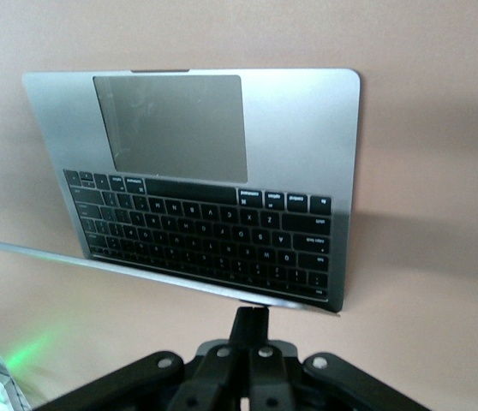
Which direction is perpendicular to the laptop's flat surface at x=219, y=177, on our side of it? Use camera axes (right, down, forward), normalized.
(-0.40, 0.42, -0.82)

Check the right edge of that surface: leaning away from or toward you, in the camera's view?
toward

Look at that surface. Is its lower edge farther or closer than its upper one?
farther

